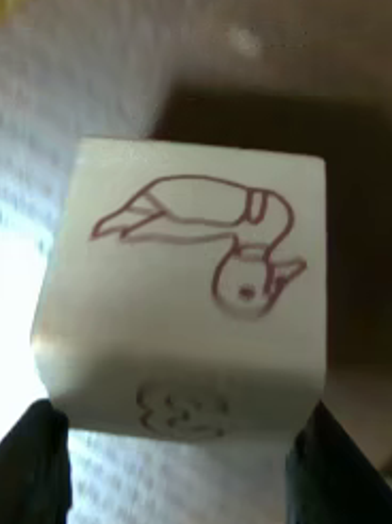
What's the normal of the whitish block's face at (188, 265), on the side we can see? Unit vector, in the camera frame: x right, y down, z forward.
[-0.01, -0.42, -0.91]
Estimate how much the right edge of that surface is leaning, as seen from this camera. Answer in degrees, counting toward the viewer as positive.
1
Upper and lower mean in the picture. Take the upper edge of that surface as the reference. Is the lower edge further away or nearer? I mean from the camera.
Nearer.
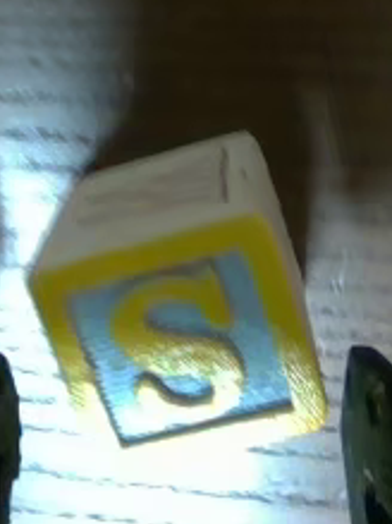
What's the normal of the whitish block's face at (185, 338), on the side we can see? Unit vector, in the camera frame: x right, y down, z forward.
[0.00, 0.35, -0.94]
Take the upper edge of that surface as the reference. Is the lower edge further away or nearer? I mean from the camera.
Further away.
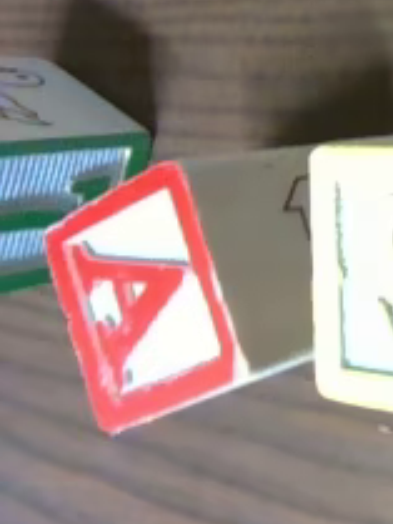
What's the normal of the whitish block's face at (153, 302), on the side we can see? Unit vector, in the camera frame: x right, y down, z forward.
[-0.82, 0.16, -0.55]
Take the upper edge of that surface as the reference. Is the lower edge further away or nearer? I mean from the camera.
Further away.
